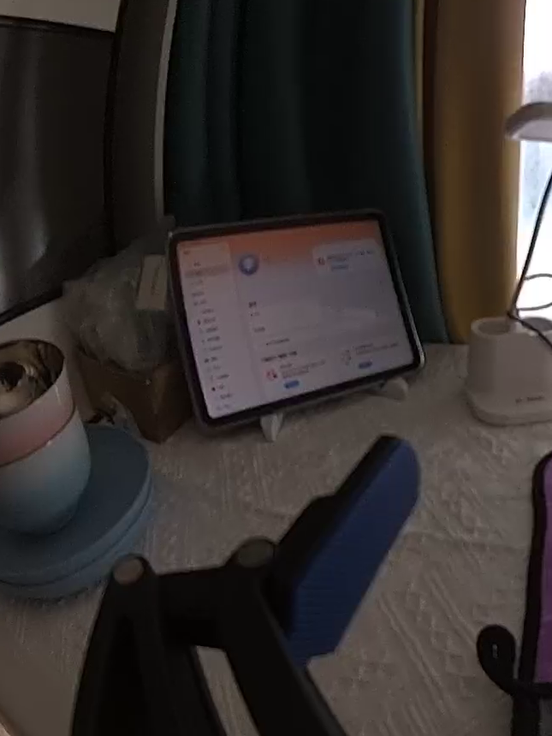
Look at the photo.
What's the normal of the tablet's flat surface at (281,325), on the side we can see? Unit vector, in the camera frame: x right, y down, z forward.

x=0.22, y=-0.15, z=-0.96

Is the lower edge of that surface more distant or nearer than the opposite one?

nearer

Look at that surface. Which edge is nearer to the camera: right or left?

the left edge

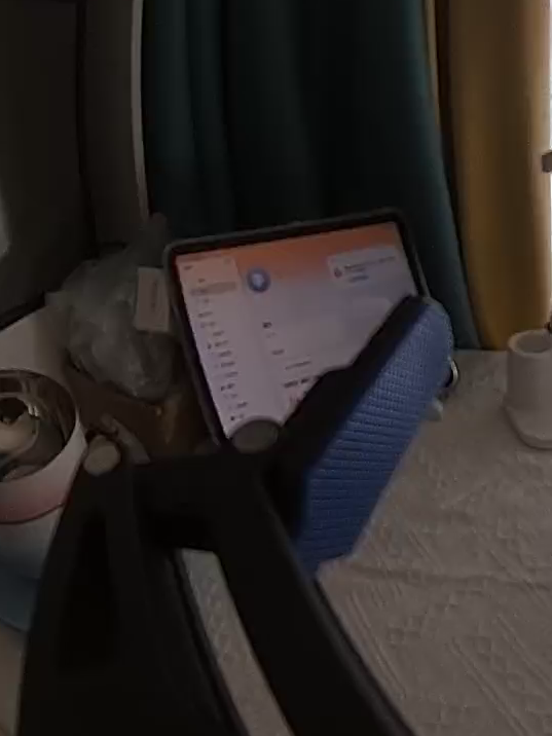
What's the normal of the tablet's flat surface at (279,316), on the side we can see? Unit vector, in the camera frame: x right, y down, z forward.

x=0.26, y=-0.08, z=-0.96

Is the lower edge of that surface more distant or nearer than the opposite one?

nearer

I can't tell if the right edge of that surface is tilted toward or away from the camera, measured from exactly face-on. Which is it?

away from the camera

